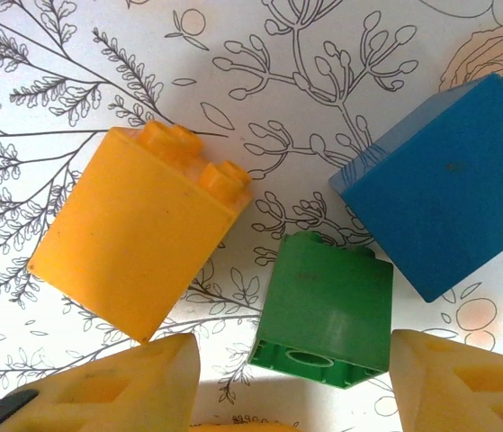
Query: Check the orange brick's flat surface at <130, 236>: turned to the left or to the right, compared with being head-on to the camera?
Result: left
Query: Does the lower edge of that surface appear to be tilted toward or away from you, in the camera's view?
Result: away
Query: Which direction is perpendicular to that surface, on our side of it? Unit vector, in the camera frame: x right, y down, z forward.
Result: x=-0.12, y=0.19, z=-0.97
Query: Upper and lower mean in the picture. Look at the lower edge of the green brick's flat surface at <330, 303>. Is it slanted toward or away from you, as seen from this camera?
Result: toward
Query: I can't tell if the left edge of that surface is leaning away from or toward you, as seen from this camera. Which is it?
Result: toward
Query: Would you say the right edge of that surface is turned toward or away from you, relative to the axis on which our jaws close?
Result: away
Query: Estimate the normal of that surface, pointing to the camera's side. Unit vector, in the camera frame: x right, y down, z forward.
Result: x=0.12, y=-0.54, z=-0.83
